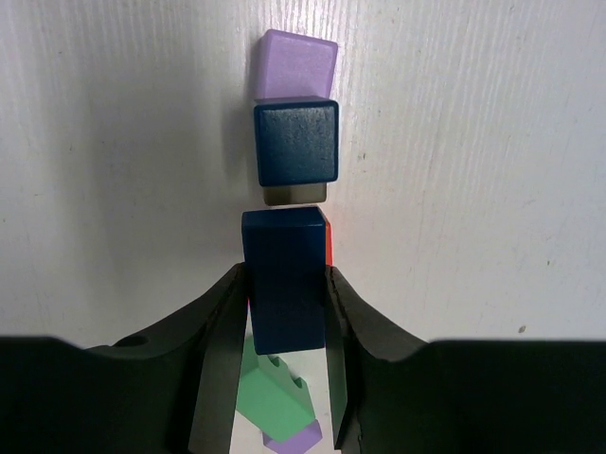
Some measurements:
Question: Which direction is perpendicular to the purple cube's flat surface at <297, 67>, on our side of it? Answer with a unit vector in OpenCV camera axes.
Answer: (0.18, 0.37, -0.91)

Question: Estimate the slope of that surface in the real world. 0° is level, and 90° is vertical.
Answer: 0 degrees

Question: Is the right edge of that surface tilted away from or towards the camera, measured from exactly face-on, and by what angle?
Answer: Away from the camera by 10 degrees

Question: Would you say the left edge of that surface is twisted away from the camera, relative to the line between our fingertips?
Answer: No

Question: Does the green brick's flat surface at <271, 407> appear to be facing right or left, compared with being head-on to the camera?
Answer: Right

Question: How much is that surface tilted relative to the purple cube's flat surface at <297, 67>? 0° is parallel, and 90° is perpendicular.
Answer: 2 degrees

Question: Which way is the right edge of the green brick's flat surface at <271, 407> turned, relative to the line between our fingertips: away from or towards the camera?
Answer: Away from the camera

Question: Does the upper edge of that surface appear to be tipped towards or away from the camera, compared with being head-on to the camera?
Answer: Towards the camera

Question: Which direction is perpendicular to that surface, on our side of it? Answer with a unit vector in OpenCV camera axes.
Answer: (0.19, 0.34, -0.92)

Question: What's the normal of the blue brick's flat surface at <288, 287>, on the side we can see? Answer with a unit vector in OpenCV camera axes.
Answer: (0.08, 0.39, -0.92)

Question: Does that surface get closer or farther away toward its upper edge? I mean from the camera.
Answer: Closer

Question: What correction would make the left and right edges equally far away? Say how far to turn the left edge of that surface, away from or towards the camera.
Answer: Turn it away from the camera by 3 degrees

